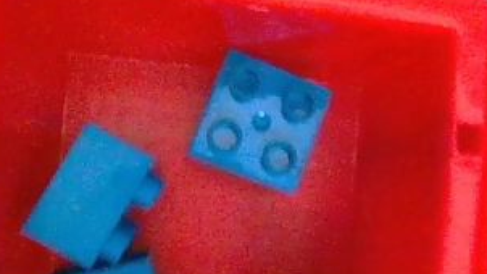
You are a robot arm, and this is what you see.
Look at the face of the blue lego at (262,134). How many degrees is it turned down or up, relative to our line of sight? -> 2° up.
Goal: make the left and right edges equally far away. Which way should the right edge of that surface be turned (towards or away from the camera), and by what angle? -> Turn it 3° towards the camera.
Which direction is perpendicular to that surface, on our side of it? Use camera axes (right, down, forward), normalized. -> (0.02, -0.02, -1.00)
